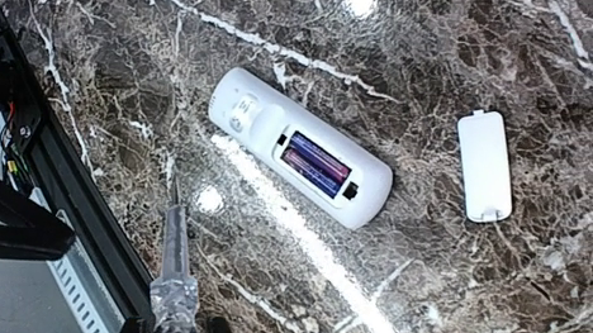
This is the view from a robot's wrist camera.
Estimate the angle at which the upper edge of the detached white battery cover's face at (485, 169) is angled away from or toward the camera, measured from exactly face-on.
0°
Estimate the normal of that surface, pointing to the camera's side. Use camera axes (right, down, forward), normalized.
(-0.47, -0.02, -0.88)
